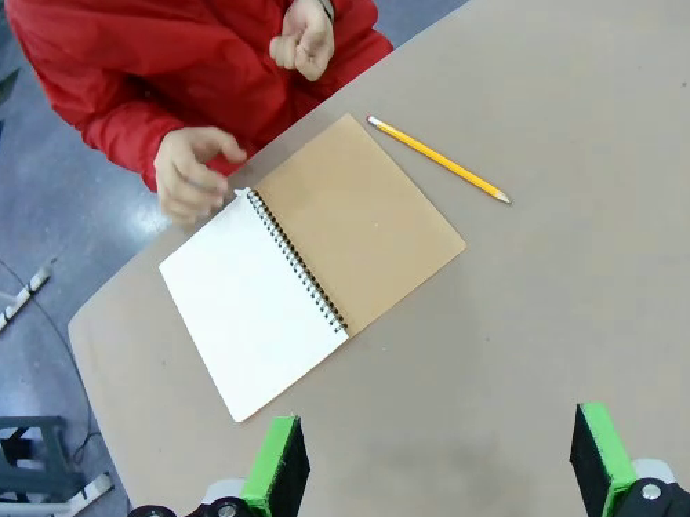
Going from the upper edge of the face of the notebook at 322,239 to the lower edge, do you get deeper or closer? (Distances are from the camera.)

closer

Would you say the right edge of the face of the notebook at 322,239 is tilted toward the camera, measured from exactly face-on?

yes

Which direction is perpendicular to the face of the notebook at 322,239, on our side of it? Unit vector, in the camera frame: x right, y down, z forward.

x=-0.33, y=-0.31, z=-0.89

